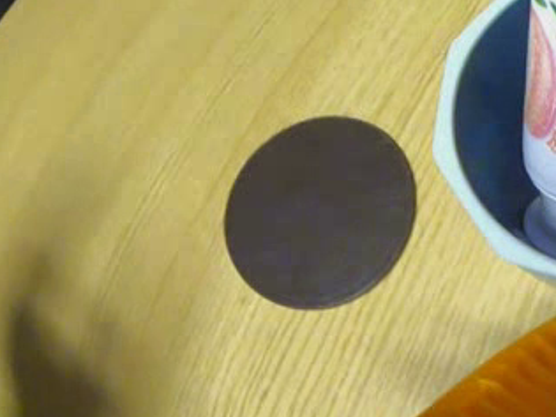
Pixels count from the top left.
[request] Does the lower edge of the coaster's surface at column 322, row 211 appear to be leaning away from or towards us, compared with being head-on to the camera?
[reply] towards
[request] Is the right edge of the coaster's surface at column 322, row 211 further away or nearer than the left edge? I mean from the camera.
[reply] nearer
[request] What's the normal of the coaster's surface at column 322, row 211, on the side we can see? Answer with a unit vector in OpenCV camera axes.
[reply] x=-0.56, y=-0.33, z=-0.76
